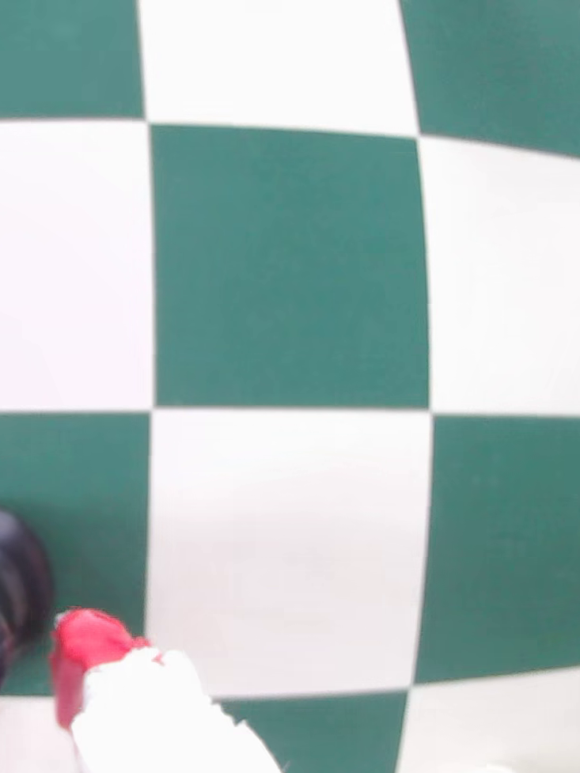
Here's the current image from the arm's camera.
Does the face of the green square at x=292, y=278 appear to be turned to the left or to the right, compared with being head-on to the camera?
to the right
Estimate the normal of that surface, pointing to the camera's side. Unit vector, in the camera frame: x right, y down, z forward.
(0.20, 0.00, -0.98)
